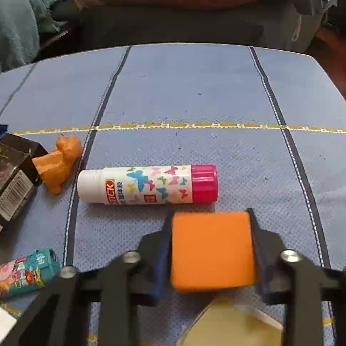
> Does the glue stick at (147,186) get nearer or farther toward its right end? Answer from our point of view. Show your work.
Ends: right (217,183); left (77,187)
Axis, left to right (right, down, forward): [1.00, -0.05, -0.08]
Result: Nearer.
